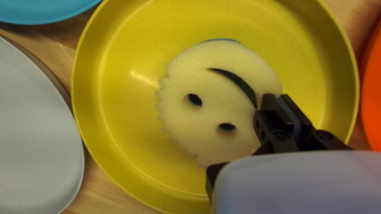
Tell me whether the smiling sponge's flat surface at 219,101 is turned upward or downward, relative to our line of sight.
down
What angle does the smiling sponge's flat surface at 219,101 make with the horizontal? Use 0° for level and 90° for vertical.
11 degrees
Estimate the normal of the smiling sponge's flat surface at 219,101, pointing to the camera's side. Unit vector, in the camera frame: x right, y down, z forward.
[-0.23, 0.44, -0.87]
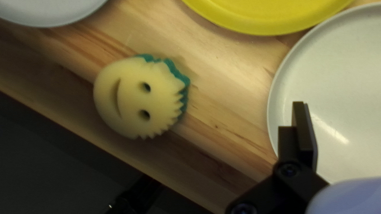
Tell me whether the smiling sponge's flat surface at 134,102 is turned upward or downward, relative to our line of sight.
down
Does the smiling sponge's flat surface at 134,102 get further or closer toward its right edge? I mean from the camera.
closer
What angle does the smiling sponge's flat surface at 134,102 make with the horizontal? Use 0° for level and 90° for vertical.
1 degree
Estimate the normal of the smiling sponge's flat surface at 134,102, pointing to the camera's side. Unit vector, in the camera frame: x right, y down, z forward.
[-0.31, 0.33, -0.89]
